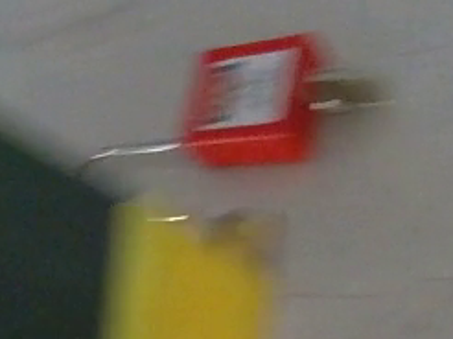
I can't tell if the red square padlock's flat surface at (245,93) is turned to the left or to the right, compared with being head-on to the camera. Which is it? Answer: Left.
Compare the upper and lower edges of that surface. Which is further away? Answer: Upper.
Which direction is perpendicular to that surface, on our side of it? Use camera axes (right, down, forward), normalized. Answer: [-0.46, -0.43, -0.78]
